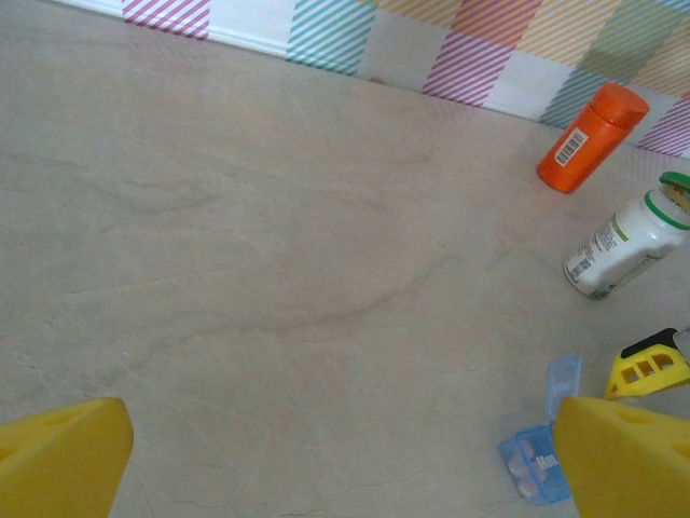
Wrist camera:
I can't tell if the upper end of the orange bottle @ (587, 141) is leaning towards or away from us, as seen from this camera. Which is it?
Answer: Towards us.
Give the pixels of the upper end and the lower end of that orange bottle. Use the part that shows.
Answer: (632, 91) and (548, 186)
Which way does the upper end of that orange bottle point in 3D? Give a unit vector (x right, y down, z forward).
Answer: [0.30, -0.61, -0.73]
